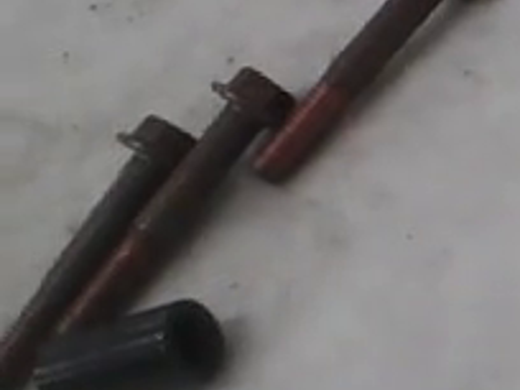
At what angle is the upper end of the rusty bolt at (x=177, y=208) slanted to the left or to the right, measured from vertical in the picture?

To the right by 37°

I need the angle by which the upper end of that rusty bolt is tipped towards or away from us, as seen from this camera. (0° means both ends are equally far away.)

Away from us by 2°

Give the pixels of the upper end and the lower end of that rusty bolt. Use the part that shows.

(x=272, y=82) and (x=75, y=343)

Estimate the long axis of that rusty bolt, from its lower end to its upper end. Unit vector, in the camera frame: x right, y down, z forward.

(0.55, -0.83, 0.06)

